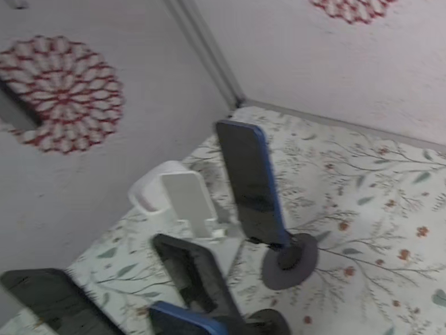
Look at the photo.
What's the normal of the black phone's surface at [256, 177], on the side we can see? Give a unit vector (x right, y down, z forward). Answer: (-0.70, 0.43, -0.57)
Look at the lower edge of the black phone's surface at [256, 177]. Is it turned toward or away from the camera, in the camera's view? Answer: Away.
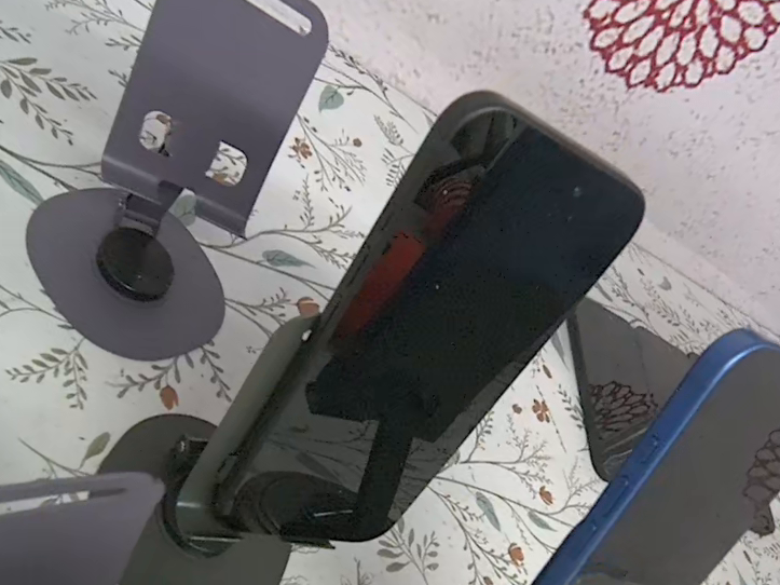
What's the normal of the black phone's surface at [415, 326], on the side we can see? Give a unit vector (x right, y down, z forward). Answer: (0.30, 0.58, -0.76)
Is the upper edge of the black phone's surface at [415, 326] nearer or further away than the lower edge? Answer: Nearer.
